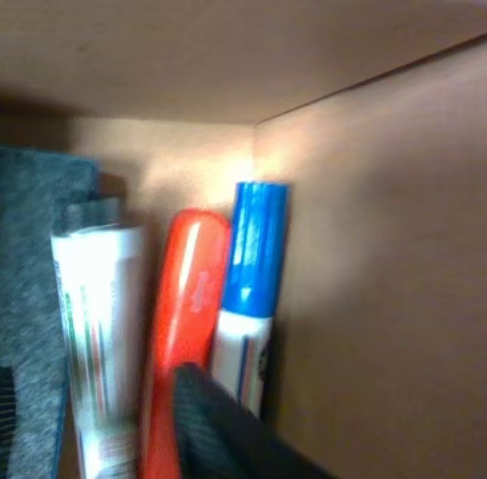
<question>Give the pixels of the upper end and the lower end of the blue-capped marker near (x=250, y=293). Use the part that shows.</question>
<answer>(x=269, y=182) and (x=230, y=408)</answer>
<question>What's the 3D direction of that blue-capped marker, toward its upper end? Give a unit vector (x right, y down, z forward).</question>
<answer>[0.15, -0.99, -0.07]</answer>
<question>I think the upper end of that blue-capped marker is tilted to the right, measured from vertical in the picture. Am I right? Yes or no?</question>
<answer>Yes</answer>
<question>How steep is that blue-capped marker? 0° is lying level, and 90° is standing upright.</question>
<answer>1°</answer>
